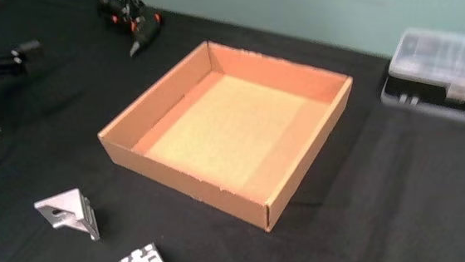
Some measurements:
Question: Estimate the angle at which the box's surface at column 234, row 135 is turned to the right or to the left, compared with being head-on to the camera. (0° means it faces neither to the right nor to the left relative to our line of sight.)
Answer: 7 degrees to the left

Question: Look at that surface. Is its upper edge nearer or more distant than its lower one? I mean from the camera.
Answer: More distant

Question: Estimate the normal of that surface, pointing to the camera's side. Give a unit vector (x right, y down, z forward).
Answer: (-0.08, -0.75, -0.66)

